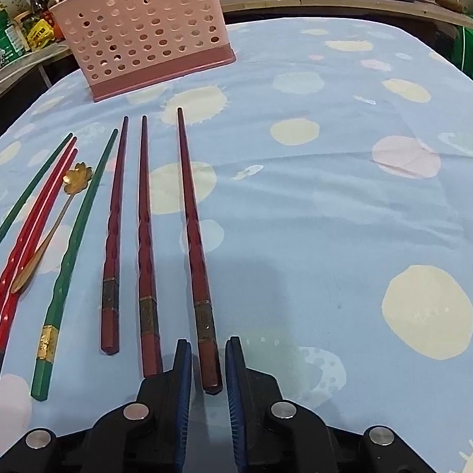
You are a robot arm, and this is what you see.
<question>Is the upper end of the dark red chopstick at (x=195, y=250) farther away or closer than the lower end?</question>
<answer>Farther away.</answer>
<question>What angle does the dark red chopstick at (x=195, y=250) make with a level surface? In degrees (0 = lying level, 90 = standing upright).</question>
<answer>0 degrees.</answer>
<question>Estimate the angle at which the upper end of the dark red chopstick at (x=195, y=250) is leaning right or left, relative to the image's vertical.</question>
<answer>7 degrees left.</answer>
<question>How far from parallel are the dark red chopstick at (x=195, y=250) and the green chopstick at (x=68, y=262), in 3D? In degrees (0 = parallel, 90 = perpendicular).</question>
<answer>6 degrees.</answer>
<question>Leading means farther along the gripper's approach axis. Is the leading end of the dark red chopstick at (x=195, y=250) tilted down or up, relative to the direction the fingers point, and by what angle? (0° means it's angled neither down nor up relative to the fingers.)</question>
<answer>39 degrees up.</answer>
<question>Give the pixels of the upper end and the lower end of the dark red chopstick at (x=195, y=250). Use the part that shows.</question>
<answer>(x=179, y=107) and (x=214, y=394)</answer>
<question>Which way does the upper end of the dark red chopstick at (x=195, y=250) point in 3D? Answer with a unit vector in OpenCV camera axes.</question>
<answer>(-0.17, -0.73, 0.66)</answer>
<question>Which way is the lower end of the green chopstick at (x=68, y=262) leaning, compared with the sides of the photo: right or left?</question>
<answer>Left.</answer>
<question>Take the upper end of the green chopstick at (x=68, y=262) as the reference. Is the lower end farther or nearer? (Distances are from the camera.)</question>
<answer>Nearer.</answer>
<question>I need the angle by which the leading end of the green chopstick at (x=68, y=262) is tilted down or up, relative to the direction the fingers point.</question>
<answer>39 degrees up.</answer>
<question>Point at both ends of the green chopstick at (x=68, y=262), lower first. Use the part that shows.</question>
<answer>(x=37, y=400) and (x=116, y=129)</answer>
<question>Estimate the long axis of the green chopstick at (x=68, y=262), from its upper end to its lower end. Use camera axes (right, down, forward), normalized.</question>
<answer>(0.07, 0.74, -0.66)</answer>
